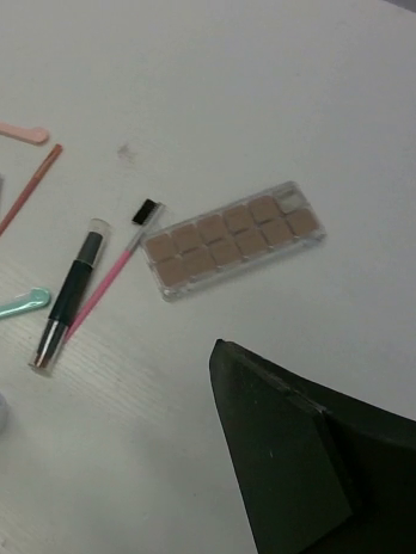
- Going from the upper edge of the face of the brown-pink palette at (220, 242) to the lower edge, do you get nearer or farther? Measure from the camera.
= Nearer
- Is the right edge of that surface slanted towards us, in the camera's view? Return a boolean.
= False
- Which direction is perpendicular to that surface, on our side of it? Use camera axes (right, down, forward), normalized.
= [0.20, -0.32, -0.93]
